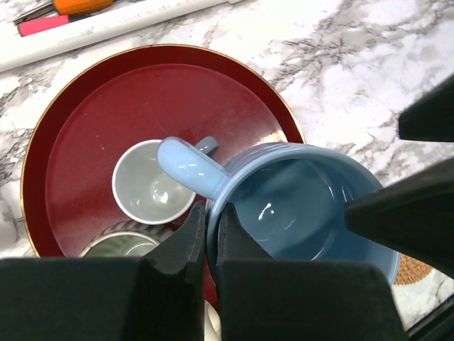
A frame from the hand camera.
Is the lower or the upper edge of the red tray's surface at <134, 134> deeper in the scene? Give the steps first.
Normal (right, down, forward): x=0.06, y=-0.15, z=-0.99
Result: Upper.
